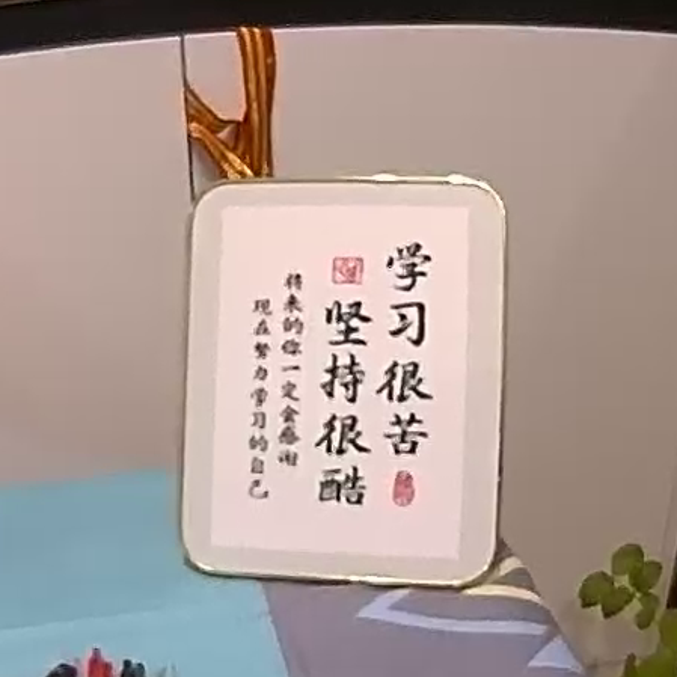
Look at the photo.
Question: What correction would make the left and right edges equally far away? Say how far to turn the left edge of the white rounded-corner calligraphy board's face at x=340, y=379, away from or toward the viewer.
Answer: Turn it 6 deg toward the viewer.

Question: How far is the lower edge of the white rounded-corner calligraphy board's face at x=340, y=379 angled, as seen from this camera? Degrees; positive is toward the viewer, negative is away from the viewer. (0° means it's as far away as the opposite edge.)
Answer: 2

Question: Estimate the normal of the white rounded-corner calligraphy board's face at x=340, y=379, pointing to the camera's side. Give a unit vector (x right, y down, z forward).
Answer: (-0.11, -0.08, -0.99)

